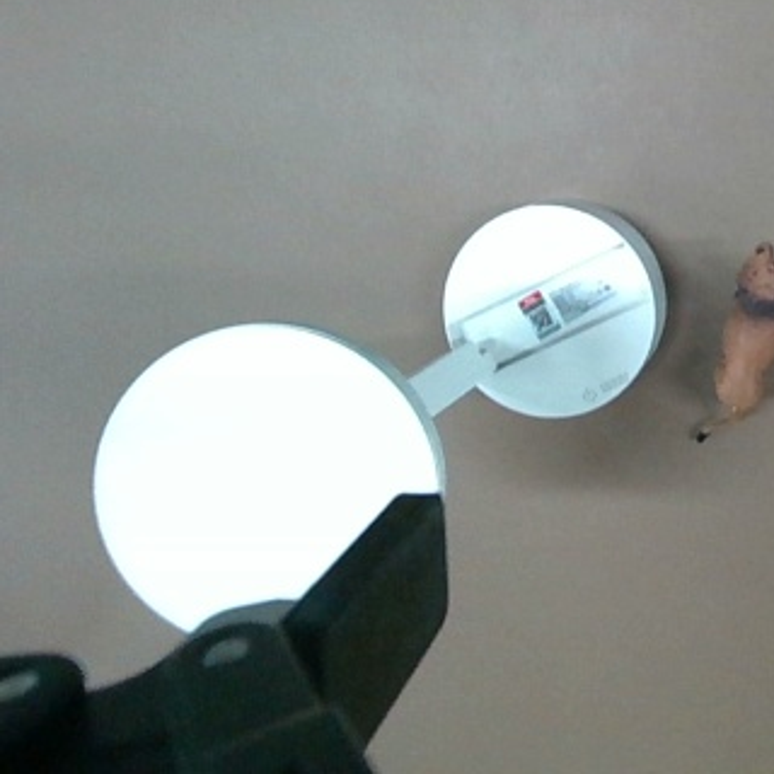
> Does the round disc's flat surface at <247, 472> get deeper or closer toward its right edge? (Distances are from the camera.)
Closer
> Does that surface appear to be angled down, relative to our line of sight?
Yes
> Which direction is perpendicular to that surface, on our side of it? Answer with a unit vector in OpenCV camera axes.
[-0.30, 0.24, -0.92]
